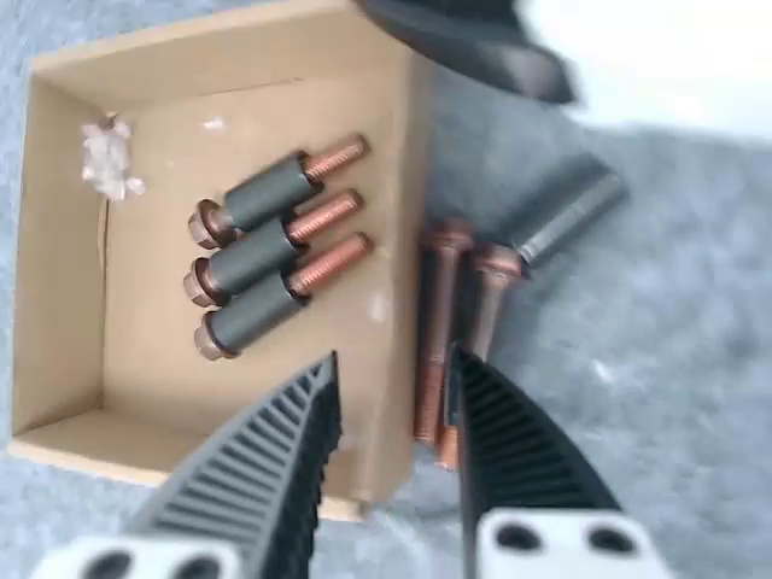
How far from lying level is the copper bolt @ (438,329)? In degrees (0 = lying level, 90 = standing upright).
6°
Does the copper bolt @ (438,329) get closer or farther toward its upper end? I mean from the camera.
Closer
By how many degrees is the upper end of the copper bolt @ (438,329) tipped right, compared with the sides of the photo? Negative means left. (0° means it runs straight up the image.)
7
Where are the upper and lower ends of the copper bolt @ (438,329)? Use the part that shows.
(452,219) and (424,443)
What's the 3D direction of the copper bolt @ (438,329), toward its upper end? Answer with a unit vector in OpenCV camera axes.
[0.11, -0.99, -0.13]
